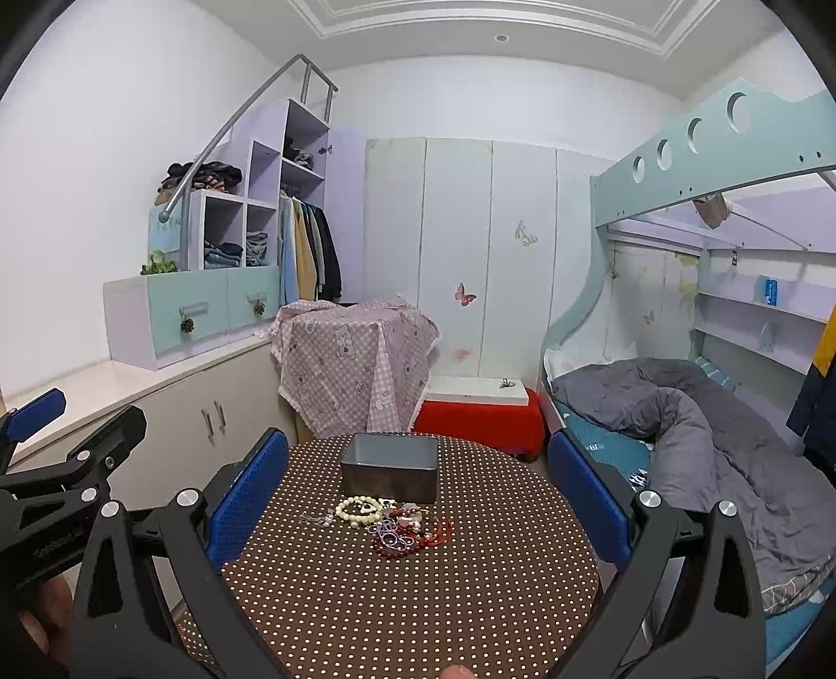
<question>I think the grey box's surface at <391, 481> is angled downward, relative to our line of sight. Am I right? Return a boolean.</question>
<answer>true</answer>
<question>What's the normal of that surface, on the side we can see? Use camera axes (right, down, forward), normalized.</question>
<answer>[-0.06, 0.20, -0.98]</answer>
